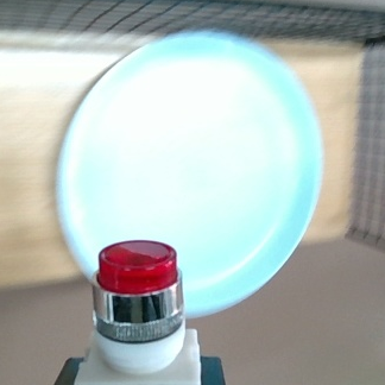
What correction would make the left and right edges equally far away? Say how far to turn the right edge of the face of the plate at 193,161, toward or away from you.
turn it toward me by 22 degrees
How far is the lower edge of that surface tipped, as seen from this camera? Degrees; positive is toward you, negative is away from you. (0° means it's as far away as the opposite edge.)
-9
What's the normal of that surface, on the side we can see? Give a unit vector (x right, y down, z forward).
[0.37, 0.20, -0.91]
